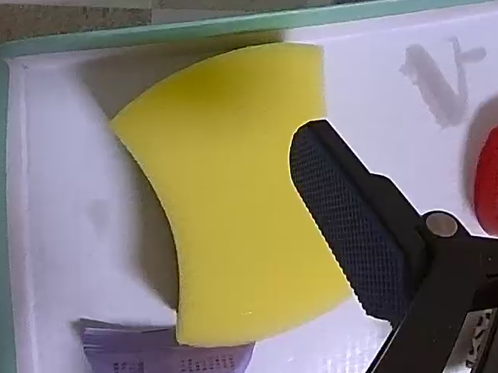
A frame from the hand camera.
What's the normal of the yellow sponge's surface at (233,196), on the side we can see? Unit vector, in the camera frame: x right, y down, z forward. [0.18, 0.03, -0.98]
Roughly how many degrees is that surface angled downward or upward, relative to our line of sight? 3° down
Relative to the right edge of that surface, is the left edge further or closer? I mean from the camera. closer
